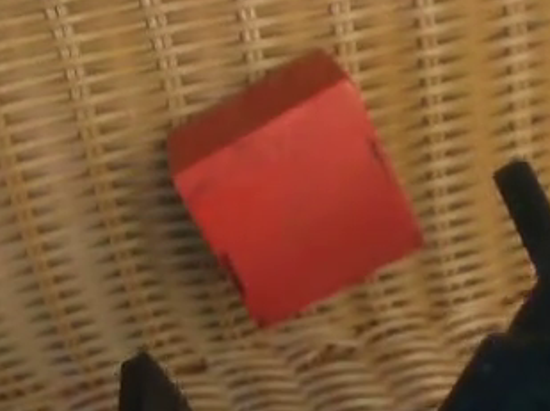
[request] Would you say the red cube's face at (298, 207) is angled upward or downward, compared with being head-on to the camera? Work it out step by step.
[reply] Normal (right, down, forward): (0.10, 0.29, -0.95)
Result: Down
